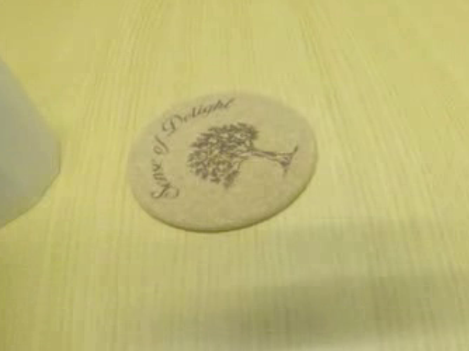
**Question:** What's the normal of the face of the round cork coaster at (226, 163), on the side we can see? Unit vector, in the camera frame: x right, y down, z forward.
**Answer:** (-0.13, -0.64, -0.76)

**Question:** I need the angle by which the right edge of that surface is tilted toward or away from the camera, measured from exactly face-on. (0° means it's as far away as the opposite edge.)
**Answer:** toward by 11 degrees

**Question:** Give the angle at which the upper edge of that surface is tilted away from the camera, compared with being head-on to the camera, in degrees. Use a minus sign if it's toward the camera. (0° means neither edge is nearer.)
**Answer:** 42

